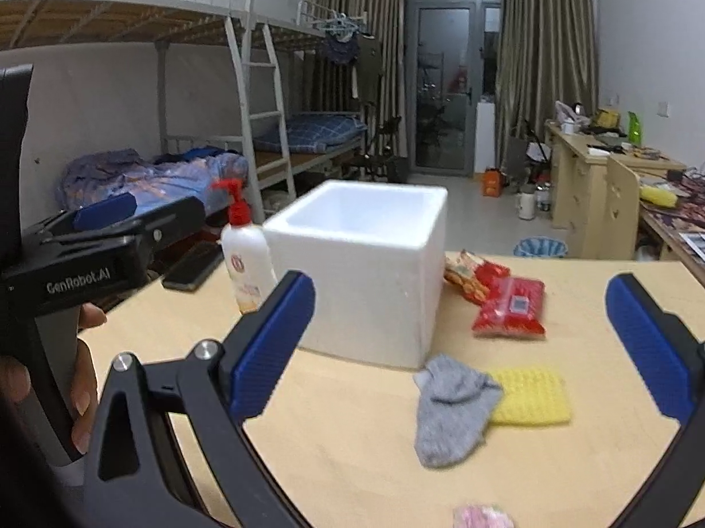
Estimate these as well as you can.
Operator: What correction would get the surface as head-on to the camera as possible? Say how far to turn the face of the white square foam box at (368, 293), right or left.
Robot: Turn it right by 22 degrees
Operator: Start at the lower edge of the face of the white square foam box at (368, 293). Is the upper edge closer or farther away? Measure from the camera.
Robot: Closer
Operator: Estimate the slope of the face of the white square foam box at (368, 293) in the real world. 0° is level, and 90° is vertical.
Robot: 90 degrees
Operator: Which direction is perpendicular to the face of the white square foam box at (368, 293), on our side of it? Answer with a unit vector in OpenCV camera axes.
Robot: (-0.36, 0.47, -0.81)
